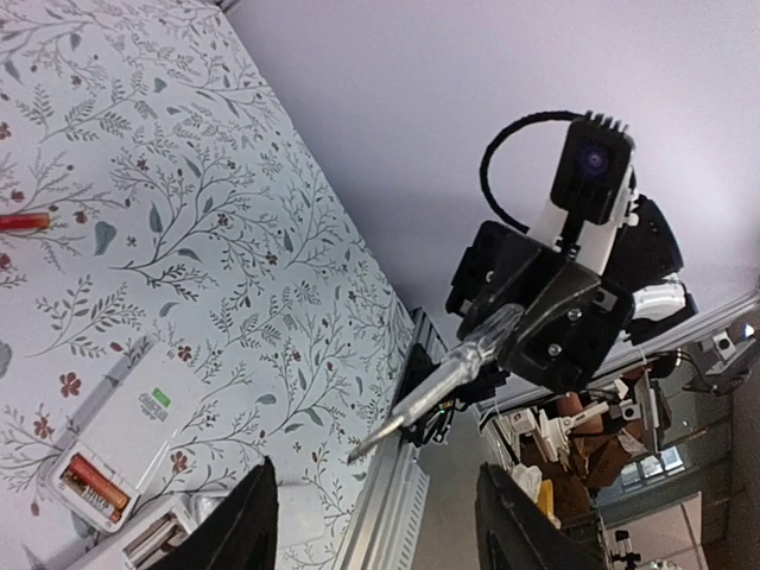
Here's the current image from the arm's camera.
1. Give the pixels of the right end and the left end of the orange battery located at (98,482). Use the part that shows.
(126,505) and (71,459)
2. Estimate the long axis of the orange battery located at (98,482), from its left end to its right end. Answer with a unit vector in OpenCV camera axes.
[0.56, 0.75, 0.34]
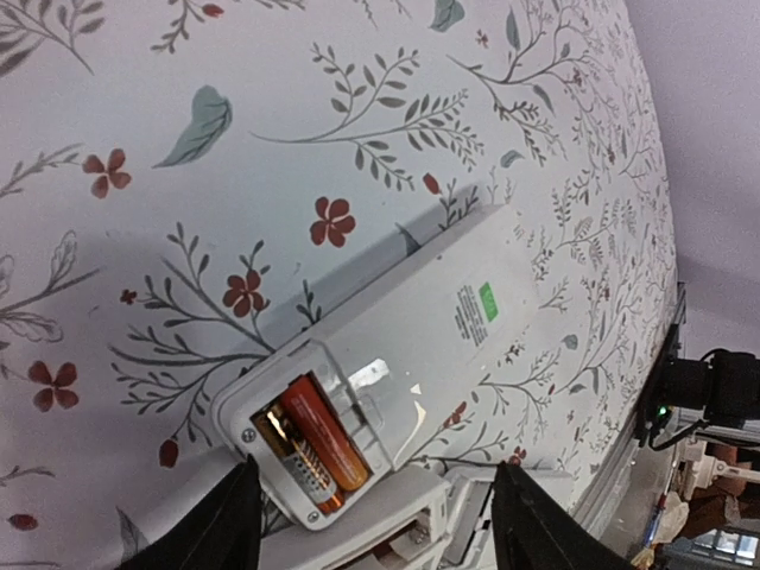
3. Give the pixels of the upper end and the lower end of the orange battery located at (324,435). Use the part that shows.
(290,382) and (360,486)
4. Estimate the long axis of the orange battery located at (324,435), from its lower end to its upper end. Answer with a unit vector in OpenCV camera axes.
[-0.40, -0.86, -0.32]
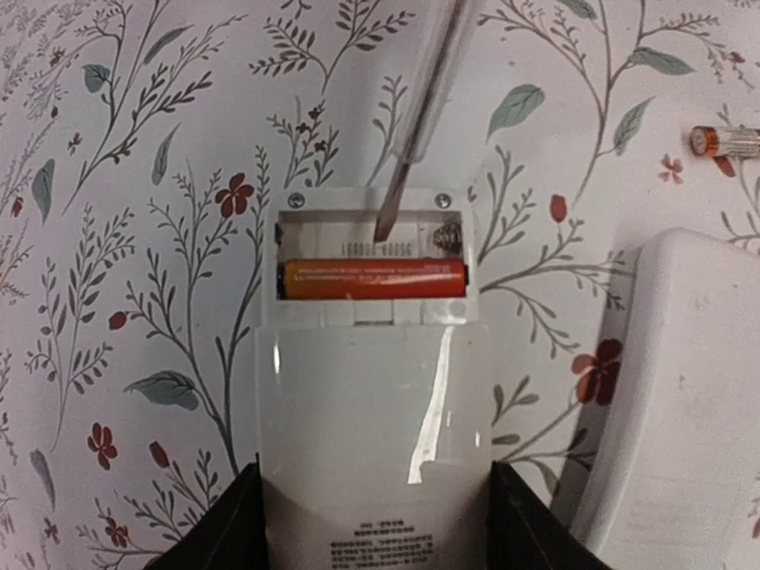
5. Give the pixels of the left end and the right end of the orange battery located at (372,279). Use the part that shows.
(279,281) and (466,278)
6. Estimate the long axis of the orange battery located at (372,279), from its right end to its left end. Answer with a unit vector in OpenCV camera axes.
[-1.00, 0.02, -0.08]
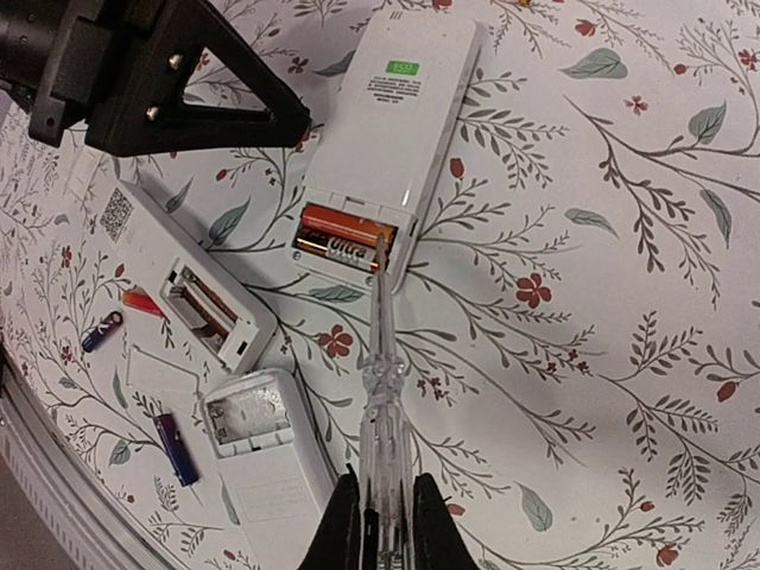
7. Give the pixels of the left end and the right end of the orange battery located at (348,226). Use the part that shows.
(301,214) and (394,238)
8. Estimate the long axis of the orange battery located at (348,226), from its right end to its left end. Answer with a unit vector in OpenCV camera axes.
[-0.91, -0.28, 0.30]
